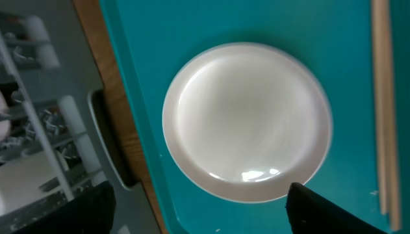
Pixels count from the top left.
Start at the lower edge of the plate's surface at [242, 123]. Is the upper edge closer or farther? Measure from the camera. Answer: closer
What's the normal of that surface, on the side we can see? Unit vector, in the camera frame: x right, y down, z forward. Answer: (-0.28, 0.27, -0.92)
